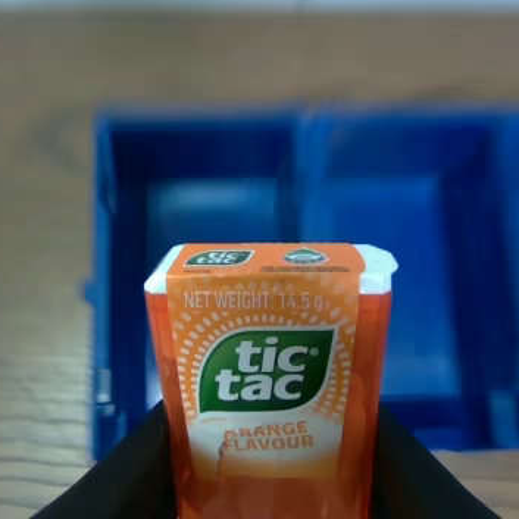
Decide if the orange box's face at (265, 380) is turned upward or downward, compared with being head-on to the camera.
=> downward
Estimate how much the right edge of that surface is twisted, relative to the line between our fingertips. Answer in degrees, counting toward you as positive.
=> -4
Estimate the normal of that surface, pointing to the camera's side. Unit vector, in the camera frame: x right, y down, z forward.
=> (-0.01, 0.26, -0.96)
